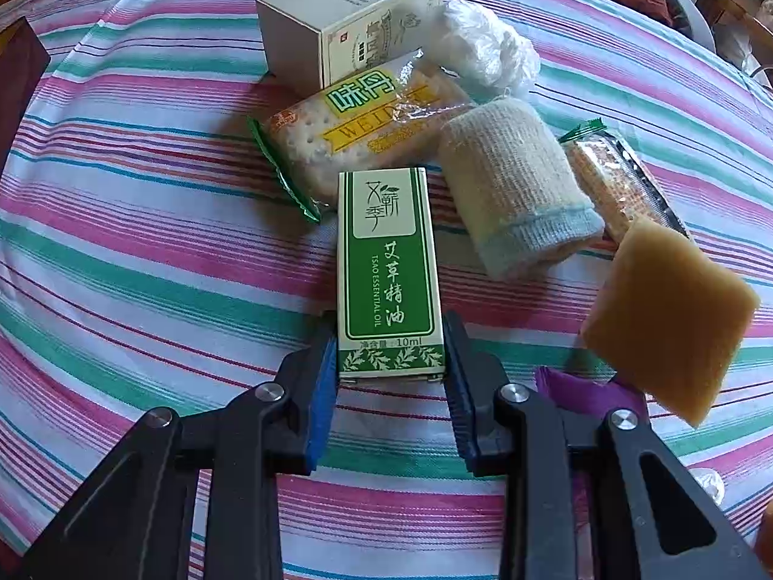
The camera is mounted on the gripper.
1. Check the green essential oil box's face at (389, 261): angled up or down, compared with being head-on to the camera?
up
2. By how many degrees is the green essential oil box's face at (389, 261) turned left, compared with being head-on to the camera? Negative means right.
3
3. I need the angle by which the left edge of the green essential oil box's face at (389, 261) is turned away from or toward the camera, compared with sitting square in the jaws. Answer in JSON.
{"direction": "away", "degrees": 3}
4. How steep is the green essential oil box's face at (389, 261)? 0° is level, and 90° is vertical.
8°
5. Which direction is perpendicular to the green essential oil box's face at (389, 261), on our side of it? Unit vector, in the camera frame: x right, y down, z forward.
(-0.05, -0.32, -0.94)
